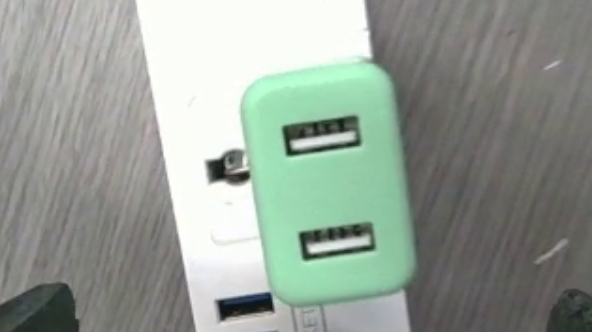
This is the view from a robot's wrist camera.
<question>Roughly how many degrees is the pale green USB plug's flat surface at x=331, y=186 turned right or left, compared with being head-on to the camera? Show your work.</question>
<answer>Normal (right, down, forward): (-0.04, 0.13, -0.99)
Result: 0 deg</answer>
